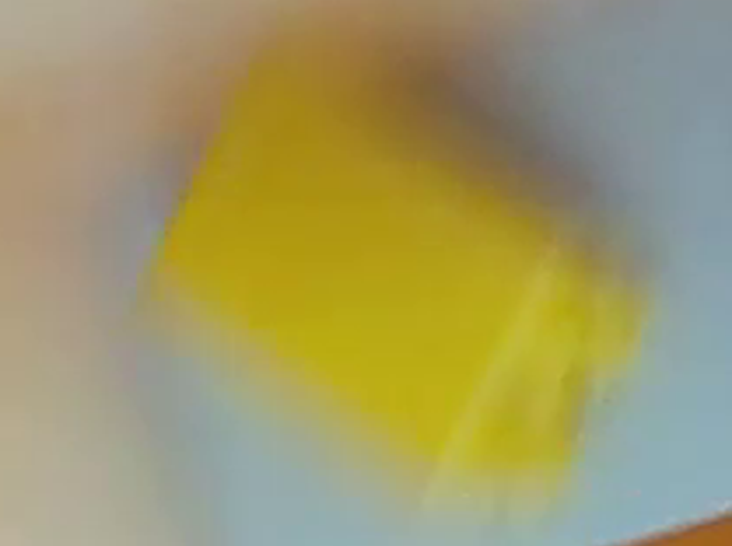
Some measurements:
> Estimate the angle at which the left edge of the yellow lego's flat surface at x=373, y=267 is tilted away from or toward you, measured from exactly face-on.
Away by 20°.
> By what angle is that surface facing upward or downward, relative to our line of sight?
Up by 2°.
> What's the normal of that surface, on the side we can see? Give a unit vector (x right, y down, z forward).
[-0.34, -0.02, -0.94]
